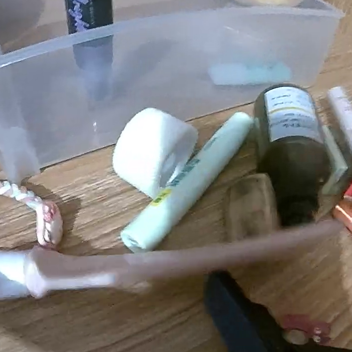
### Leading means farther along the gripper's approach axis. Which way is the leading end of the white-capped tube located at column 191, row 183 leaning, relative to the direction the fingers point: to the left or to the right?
Right

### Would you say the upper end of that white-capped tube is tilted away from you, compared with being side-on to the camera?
Yes

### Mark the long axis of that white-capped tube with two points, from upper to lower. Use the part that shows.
column 248, row 115 and column 129, row 249

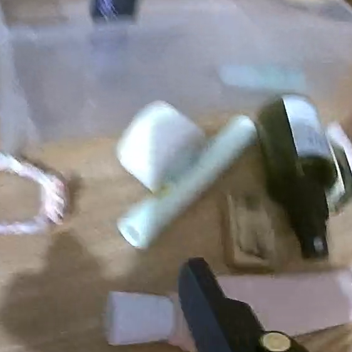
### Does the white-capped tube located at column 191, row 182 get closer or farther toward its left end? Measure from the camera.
Closer

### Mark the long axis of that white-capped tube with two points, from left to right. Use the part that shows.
column 127, row 242 and column 253, row 121

